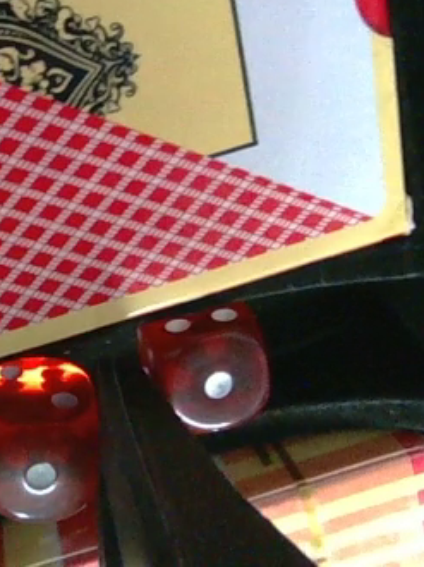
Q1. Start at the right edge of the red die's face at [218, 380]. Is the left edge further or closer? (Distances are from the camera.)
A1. Closer.

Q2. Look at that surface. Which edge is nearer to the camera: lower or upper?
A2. Upper.

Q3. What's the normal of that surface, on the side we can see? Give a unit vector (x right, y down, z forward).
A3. x=0.39, y=0.47, z=-0.79

